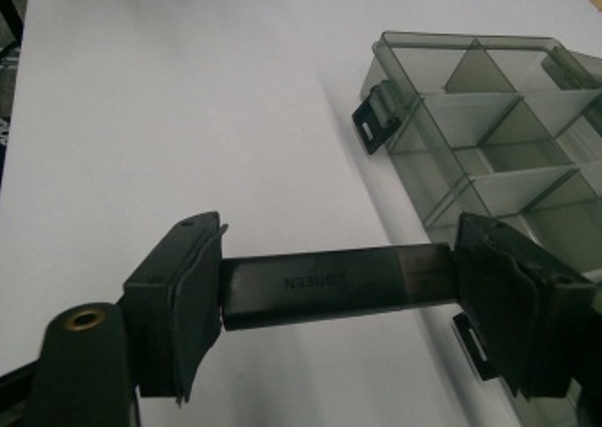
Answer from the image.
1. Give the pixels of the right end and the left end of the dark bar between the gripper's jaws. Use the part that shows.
<454, 270> and <222, 299>
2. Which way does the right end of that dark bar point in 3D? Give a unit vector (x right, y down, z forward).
x=0.99, y=-0.10, z=0.12
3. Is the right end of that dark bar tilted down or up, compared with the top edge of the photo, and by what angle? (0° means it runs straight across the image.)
Up by 7 deg
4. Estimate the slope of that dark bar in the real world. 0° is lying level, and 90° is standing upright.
9 deg
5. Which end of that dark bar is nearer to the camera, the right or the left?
The left end
